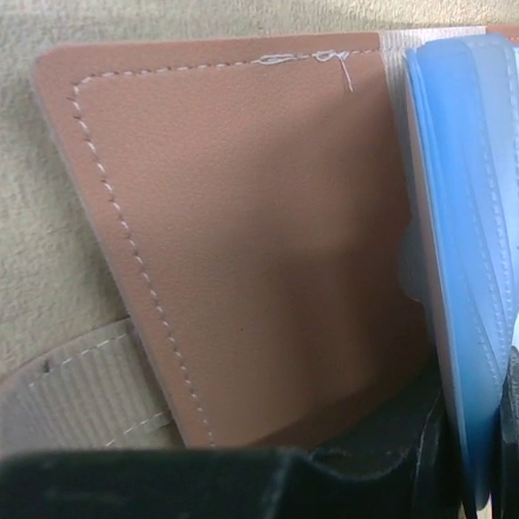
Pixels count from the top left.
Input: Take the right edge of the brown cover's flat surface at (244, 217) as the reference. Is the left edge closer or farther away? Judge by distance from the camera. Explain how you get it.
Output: Normal (right, down, forward): (0.38, 0.15, -0.91)
Result: Closer.
